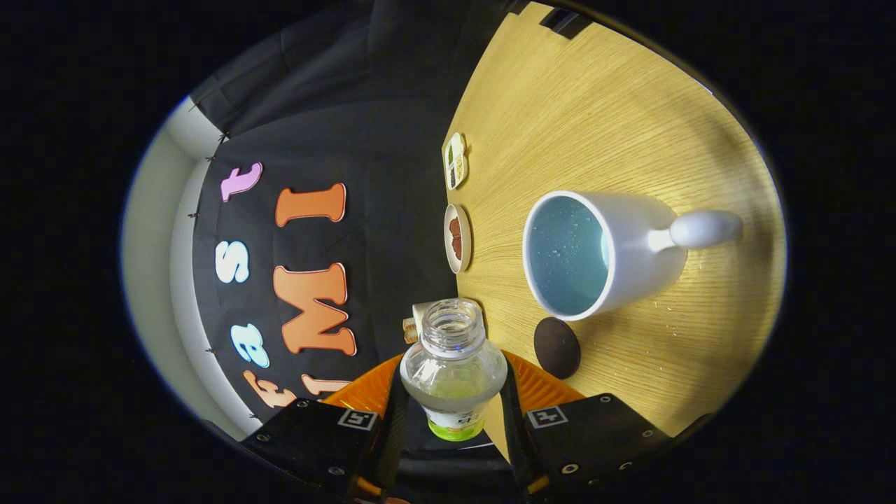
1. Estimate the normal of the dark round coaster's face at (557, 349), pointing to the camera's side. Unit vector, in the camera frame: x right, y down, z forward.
x=-0.95, y=0.06, z=-0.29
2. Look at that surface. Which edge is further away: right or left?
left
